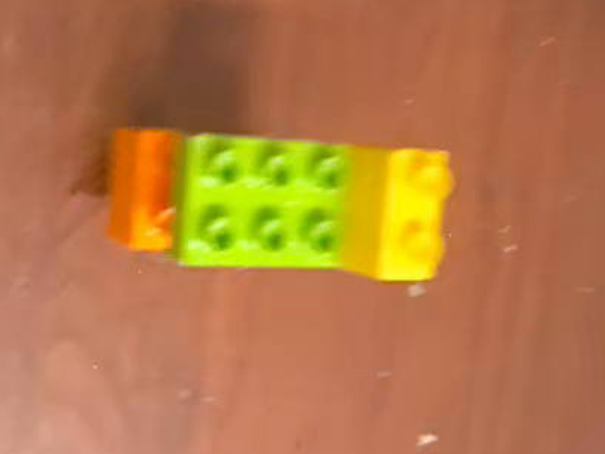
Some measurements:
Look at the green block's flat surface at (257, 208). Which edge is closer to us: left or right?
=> the left edge
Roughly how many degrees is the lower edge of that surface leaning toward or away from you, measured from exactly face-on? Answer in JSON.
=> {"direction": "away", "degrees": 7}
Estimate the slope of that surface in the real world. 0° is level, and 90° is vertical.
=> 1 deg
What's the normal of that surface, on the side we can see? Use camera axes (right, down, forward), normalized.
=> x=0.55, y=0.13, z=-0.82
